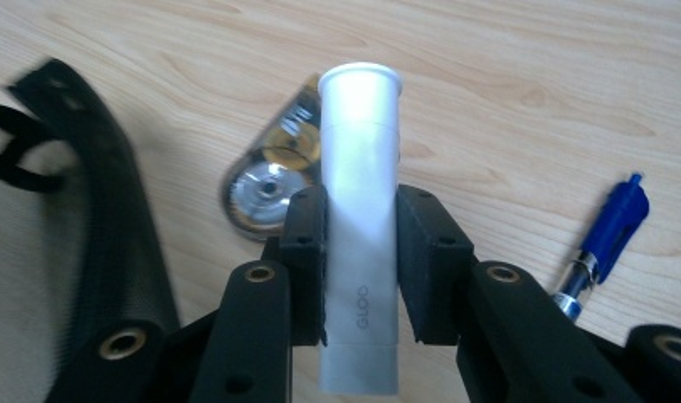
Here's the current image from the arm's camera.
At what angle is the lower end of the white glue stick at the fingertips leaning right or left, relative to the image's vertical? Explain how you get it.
Ends: lower (362, 394); upper (357, 62)
Result: 1° right

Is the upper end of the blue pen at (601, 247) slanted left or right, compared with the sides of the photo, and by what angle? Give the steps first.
Ends: upper (646, 175); lower (560, 314)
Result: 32° right

